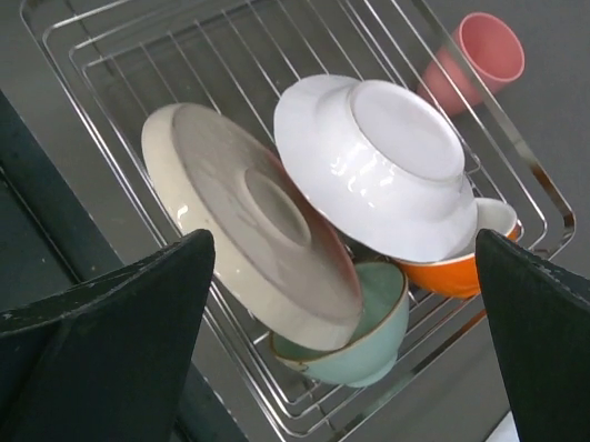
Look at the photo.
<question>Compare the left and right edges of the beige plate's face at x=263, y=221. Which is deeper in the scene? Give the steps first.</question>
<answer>Normal (right, down, forward): x=0.73, y=-0.55, z=-0.41
Result: Right.</answer>
